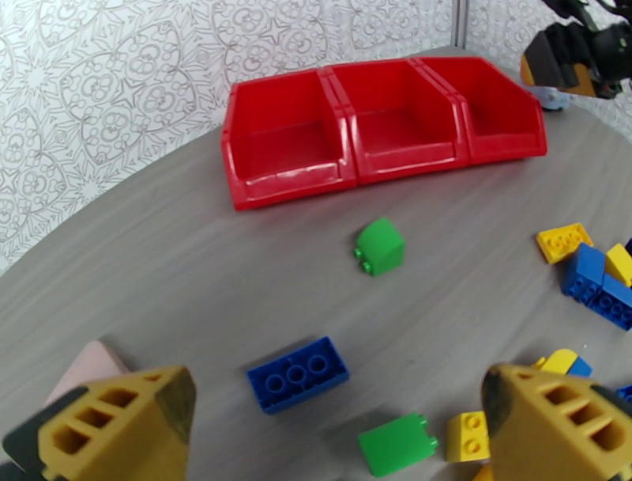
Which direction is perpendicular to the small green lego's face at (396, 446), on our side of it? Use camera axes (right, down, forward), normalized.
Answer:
(-0.13, -0.61, -0.78)
